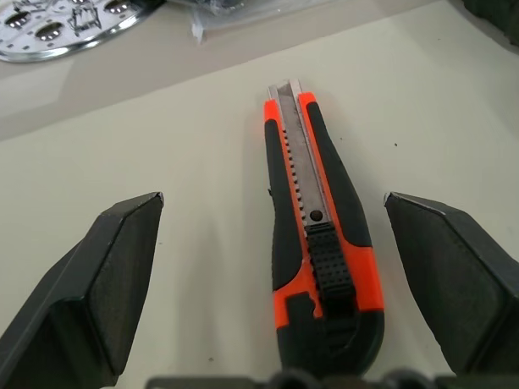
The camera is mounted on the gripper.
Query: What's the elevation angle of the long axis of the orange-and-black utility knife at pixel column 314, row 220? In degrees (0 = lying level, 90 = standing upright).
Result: 2 deg
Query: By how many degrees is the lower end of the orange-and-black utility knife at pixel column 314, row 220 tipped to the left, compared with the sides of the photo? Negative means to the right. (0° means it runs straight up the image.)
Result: -10
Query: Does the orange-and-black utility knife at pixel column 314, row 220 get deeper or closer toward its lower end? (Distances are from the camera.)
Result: Closer
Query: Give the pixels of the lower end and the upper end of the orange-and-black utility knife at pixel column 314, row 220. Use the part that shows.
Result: column 342, row 375 and column 288, row 81
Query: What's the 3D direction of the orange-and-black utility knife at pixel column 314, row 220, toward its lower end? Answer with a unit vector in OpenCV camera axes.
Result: x=0.05, y=0.79, z=-0.62
